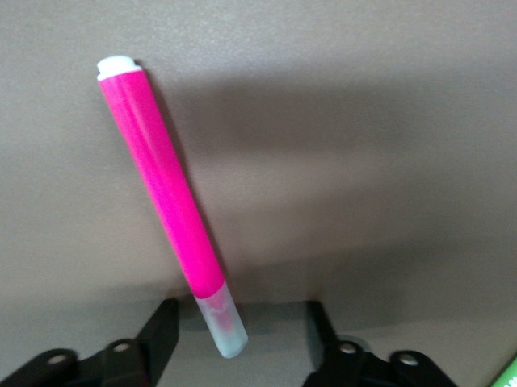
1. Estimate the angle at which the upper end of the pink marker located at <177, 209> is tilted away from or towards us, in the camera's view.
towards by 22°
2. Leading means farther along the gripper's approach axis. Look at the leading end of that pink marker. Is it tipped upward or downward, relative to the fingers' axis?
down
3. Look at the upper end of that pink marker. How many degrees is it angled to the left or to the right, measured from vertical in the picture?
left by 23°
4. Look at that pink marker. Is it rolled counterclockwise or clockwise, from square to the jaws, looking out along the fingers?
CCW
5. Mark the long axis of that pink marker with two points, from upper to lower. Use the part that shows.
<113, 56> and <238, 353>
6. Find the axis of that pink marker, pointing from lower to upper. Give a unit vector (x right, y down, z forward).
x=-0.28, y=-0.90, z=-0.34
